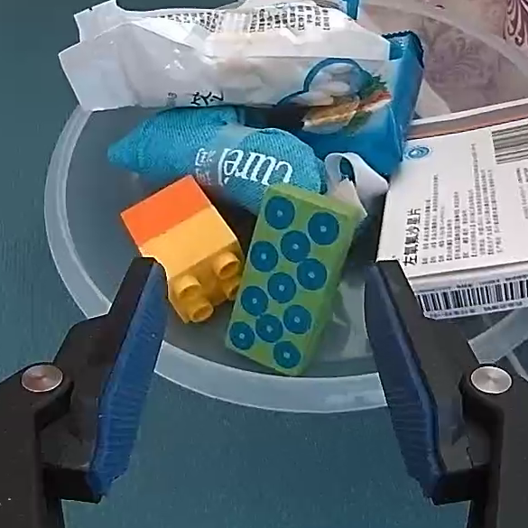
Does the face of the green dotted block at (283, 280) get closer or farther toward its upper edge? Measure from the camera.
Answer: Closer.
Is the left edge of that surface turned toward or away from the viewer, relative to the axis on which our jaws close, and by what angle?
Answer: 25° away from the viewer.
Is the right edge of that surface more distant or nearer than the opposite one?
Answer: Nearer.
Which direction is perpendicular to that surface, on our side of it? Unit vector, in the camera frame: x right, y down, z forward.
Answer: x=-0.42, y=0.21, z=-0.88
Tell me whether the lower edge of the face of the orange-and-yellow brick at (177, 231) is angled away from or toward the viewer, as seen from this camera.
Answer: Toward the viewer.
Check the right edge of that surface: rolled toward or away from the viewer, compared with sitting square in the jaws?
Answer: Toward the viewer.
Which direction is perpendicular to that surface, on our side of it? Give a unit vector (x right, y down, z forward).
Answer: x=-0.17, y=-0.51, z=-0.84
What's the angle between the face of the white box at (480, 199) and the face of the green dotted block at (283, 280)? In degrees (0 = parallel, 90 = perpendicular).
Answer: 60°.
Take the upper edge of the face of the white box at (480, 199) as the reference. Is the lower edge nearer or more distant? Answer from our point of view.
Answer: Nearer.
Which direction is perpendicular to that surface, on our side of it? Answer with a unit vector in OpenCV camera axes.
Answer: x=-0.33, y=-0.74, z=-0.59
